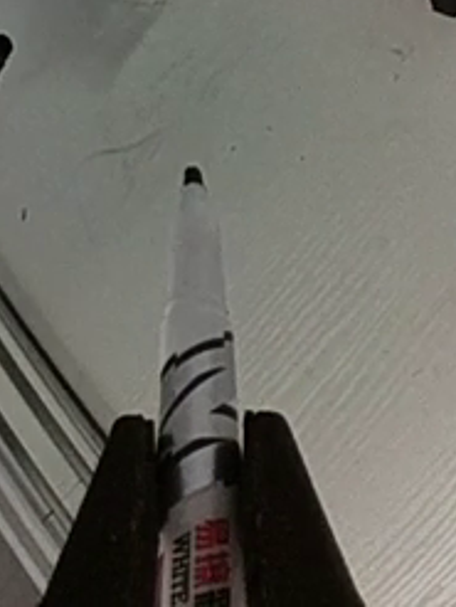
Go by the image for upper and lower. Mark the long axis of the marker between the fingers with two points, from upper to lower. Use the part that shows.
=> <198, 166> and <199, 606>
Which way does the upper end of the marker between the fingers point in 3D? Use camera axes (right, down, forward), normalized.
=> [-0.03, -0.66, 0.75]
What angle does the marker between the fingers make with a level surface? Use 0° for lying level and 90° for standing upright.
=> 38 degrees
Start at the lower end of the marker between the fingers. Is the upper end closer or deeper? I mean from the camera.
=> deeper
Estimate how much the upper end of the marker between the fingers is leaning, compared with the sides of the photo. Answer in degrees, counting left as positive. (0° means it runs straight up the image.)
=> 0
